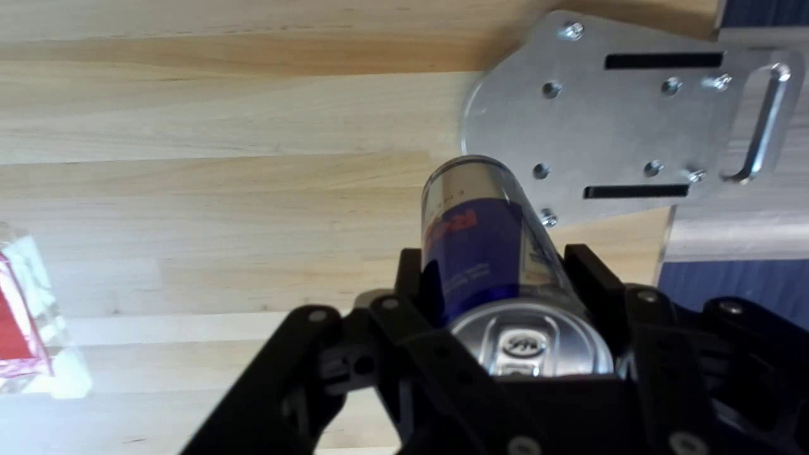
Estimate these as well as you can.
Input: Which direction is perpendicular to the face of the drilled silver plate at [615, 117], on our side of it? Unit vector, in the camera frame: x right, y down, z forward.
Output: [0.03, 0.42, -0.91]
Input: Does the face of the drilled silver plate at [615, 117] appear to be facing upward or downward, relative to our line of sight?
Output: Down.
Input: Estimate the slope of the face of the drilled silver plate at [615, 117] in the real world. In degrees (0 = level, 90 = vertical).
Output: 1°.
